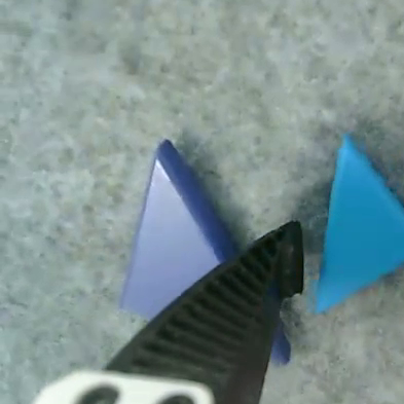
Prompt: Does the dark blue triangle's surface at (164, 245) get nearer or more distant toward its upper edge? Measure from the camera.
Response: Nearer.

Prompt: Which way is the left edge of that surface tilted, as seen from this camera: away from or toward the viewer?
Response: Away.

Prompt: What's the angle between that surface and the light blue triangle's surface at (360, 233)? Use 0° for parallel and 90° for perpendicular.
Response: 5°.

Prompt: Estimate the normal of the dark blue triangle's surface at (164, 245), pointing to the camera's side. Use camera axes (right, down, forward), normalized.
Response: x=-0.43, y=0.36, z=-0.83

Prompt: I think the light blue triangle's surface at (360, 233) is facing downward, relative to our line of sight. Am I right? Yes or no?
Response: Yes.

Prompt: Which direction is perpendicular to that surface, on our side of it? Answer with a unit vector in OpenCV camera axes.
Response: x=-0.36, y=0.34, z=-0.87

